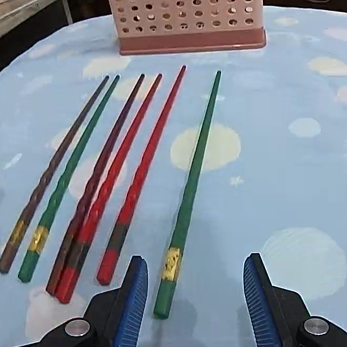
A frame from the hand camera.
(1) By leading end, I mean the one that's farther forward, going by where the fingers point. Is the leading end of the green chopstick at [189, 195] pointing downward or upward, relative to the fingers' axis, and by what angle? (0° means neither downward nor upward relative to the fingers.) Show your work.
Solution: Ends: upper [219, 71]; lower [159, 318]
Axis, lower to upper (right, down, forward): x=0.21, y=-0.70, z=0.69
Fingers: x=0.06, y=-0.22, z=0.97
Result: 32 degrees up
